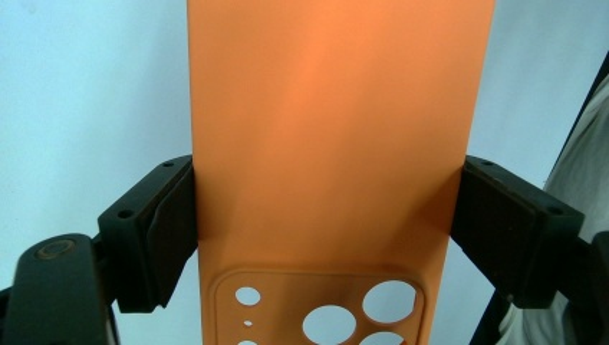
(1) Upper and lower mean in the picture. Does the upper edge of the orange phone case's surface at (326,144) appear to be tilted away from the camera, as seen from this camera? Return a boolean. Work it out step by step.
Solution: Normal (right, down, forward): (0.05, 0.28, -0.96)
Result: False
